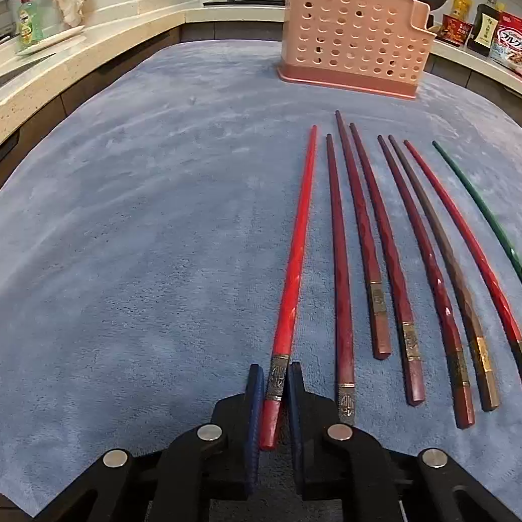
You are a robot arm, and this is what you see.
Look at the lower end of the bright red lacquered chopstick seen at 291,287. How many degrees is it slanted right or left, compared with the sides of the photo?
9° left.
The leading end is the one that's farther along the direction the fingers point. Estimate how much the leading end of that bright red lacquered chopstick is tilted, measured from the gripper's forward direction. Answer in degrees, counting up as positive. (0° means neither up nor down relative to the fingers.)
43
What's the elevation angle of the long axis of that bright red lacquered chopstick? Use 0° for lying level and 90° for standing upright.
0°.
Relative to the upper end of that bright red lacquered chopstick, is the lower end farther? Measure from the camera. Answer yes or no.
No.
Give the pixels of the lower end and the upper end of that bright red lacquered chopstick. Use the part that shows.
265,449 and 314,125
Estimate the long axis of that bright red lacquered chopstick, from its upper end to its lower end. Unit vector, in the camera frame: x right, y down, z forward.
(-0.18, 0.78, -0.60)
